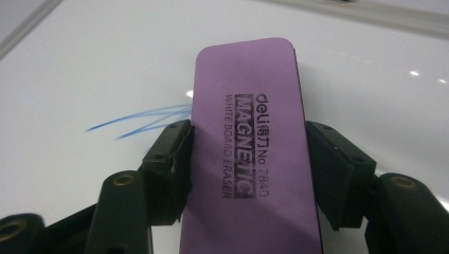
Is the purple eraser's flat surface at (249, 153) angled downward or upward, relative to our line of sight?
Up
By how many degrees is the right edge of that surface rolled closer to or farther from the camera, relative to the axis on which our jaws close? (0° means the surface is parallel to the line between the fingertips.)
10 degrees closer
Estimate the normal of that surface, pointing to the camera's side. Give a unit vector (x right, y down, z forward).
x=-0.16, y=-0.36, z=-0.92
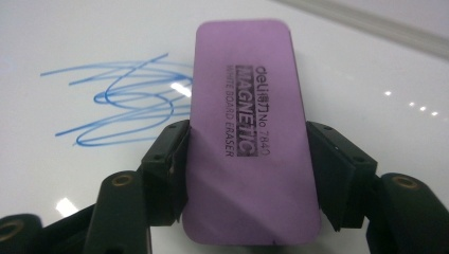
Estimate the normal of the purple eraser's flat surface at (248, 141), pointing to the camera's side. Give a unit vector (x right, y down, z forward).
x=-0.05, y=-0.33, z=-0.94
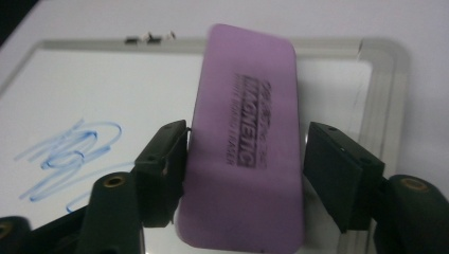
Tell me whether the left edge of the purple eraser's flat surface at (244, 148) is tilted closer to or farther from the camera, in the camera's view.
Closer
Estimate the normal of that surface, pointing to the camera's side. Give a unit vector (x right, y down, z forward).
x=0.12, y=-0.36, z=-0.92
